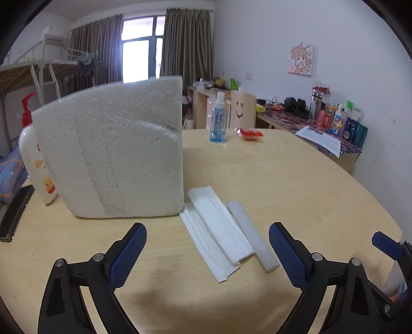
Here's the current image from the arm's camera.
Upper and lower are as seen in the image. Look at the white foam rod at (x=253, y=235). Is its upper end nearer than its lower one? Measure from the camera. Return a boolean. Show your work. Ends: upper (x=230, y=200); lower (x=274, y=270)
Axis, lower to upper (right, down, forward): [-0.33, -0.52, 0.79]
Result: false
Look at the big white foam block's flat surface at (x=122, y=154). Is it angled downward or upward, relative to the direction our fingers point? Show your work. Normal (right, down, forward): [0.20, 0.52, -0.83]
Fingers: [0.00, -0.19, 0.98]
Result: down
